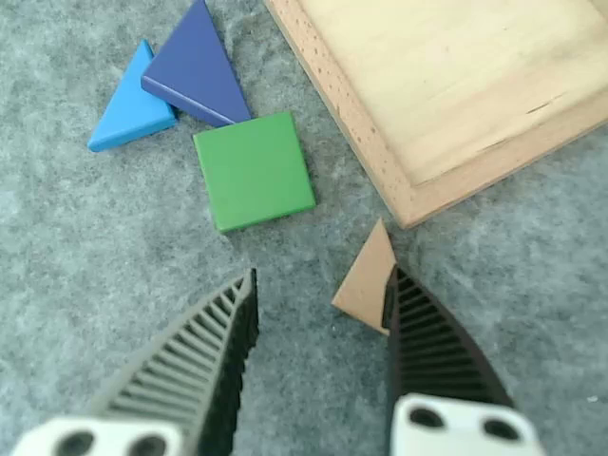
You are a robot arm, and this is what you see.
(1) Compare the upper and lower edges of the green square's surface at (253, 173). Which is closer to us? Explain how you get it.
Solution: Normal (right, down, forward): [0.04, -0.09, -1.00]
Result: lower
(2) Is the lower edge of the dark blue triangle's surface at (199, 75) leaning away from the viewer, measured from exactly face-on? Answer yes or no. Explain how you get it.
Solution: Normal (right, down, forward): [0.08, -0.17, -0.98]
Result: no
